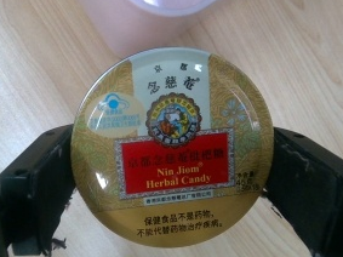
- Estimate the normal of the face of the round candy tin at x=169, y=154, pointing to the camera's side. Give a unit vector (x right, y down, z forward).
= [0.16, 0.16, -0.97]
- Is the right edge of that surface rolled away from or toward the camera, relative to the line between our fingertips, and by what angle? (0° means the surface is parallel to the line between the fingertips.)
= Away by 3 degrees.
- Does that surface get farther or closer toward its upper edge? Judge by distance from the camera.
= Closer.
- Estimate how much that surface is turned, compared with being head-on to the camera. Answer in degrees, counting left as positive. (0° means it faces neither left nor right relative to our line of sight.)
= -9
